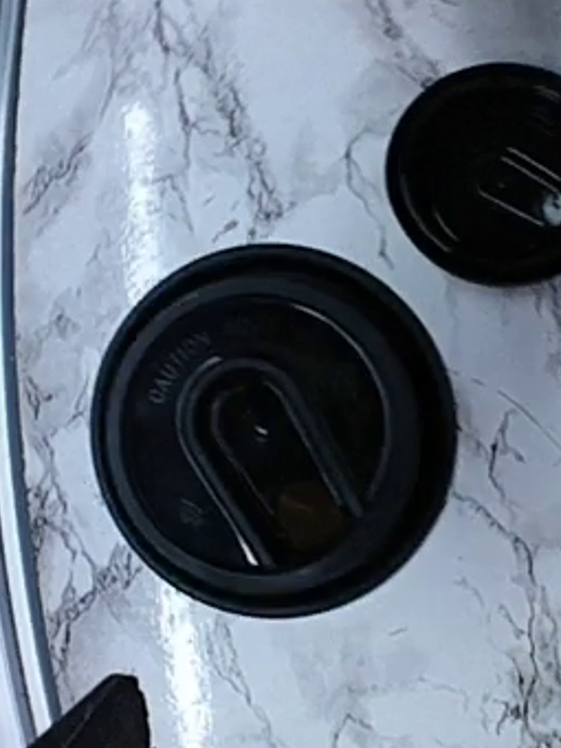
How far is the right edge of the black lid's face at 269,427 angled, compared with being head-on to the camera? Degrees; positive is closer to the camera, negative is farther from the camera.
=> 10
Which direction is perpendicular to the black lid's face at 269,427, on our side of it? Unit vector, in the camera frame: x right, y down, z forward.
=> (-0.16, -0.07, -0.99)
